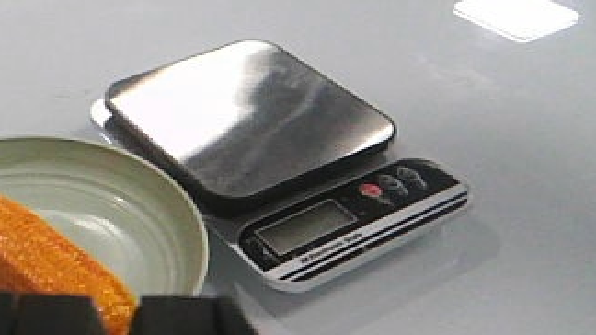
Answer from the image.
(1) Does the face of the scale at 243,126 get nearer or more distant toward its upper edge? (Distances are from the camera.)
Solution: More distant
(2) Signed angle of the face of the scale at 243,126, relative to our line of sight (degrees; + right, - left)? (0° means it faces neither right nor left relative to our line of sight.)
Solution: 8
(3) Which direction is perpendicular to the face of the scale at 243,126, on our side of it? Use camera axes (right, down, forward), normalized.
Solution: [0.12, -0.80, -0.59]
